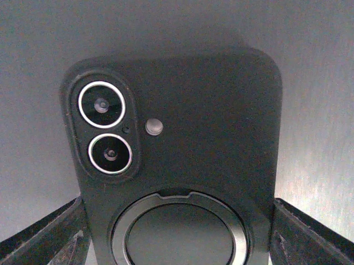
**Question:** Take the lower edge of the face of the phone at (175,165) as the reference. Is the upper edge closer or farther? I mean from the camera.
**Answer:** Closer

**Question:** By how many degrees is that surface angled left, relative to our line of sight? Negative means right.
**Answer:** 1

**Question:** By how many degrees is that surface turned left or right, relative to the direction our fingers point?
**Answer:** 1° right

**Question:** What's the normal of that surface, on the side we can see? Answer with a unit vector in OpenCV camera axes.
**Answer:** [-0.01, 0.24, -0.97]

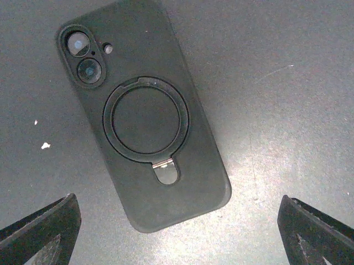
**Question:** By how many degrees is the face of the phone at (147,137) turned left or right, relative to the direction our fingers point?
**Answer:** 1° right

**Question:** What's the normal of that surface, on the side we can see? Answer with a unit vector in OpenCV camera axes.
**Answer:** [0.00, 0.09, -1.00]

